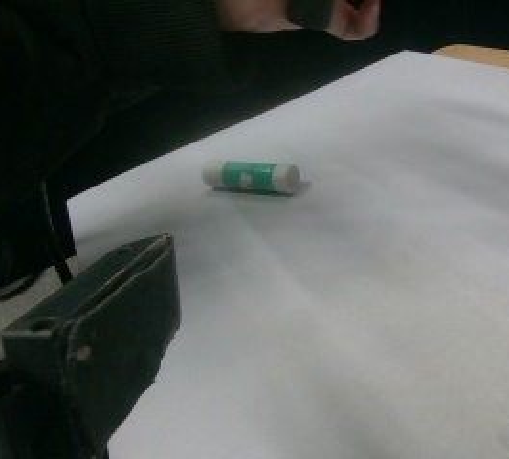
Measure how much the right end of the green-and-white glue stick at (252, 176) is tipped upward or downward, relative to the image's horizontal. down by 5 degrees
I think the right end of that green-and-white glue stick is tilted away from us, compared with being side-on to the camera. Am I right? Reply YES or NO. NO
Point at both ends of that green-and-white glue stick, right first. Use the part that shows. (299, 180) and (203, 172)
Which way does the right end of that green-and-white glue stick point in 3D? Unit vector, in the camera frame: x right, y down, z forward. x=0.81, y=0.13, z=-0.57
